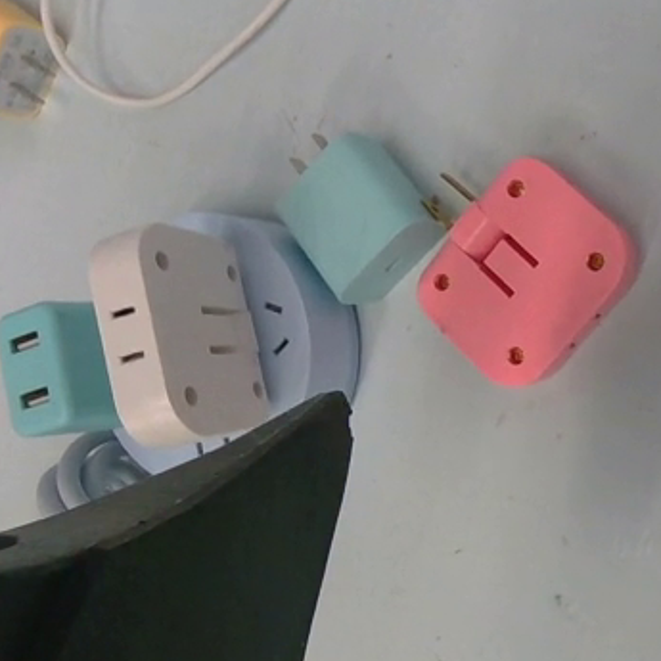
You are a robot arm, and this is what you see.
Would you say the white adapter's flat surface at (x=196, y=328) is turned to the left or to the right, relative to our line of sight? to the right
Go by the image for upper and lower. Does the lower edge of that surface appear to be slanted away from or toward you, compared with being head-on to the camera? toward me
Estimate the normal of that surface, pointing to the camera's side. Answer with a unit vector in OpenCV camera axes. x=0.86, y=-0.28, z=-0.44
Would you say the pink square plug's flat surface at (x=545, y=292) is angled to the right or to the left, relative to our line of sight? to the left
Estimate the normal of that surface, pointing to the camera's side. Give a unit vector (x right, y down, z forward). x=-0.61, y=0.01, z=-0.79
